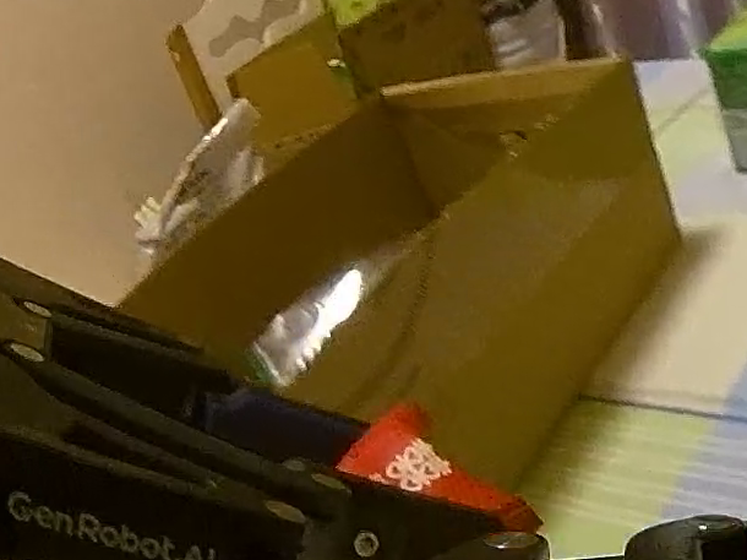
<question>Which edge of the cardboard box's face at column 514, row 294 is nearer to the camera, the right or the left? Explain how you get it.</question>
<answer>Normal (right, down, forward): x=0.68, y=0.02, z=-0.73
Result: the left edge</answer>
